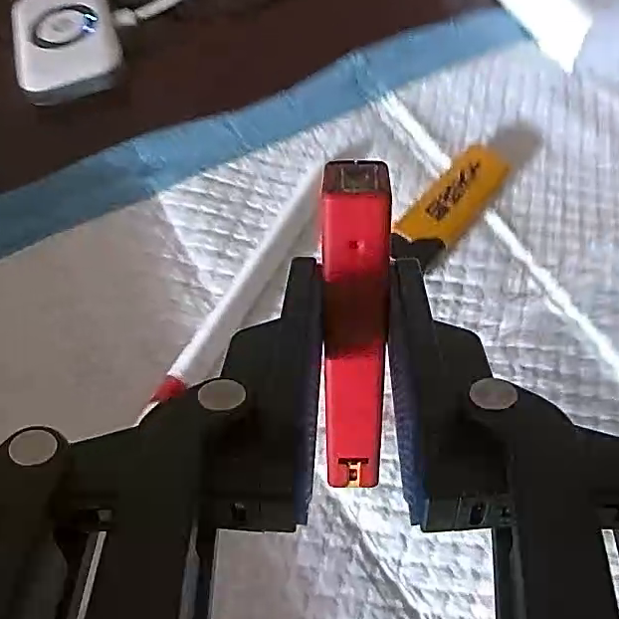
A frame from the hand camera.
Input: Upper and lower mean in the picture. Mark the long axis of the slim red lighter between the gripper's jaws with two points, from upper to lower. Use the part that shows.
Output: (350, 160) and (357, 488)
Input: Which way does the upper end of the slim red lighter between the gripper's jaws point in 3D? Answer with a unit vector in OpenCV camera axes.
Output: [-0.04, -0.89, -0.44]
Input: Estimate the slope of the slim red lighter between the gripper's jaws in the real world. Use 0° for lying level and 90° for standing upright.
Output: 53°
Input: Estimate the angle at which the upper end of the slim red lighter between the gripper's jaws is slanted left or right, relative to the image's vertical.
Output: 1° left
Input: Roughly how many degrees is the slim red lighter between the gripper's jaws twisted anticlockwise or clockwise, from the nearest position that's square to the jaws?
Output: 2° anticlockwise
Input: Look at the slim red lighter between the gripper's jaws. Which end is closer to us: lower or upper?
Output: the upper end
